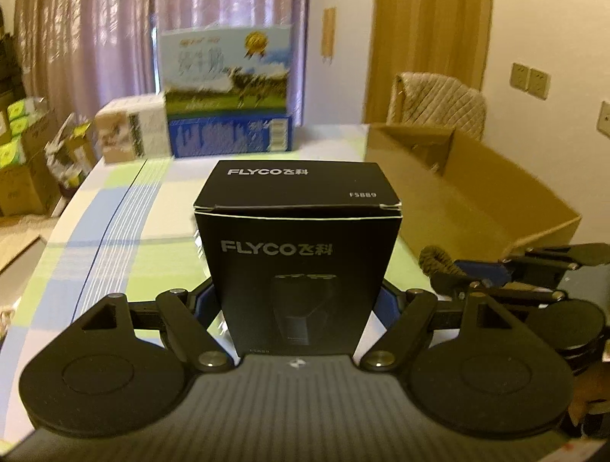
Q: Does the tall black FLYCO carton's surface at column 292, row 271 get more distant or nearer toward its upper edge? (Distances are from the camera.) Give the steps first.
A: Normal (right, down, forward): x=0.03, y=0.59, z=-0.81
Result: Nearer.
